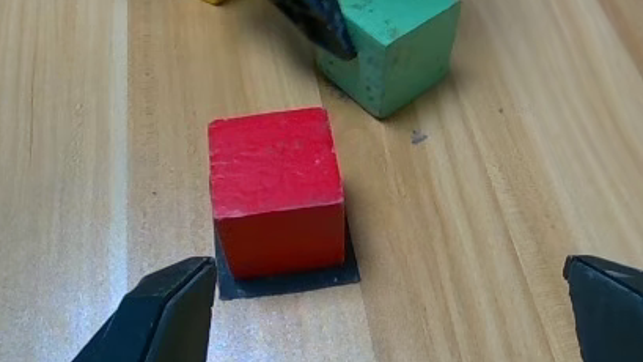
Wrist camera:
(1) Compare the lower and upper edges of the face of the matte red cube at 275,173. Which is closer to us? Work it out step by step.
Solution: Normal (right, down, forward): [-0.02, -0.59, -0.81]
Result: Lower.
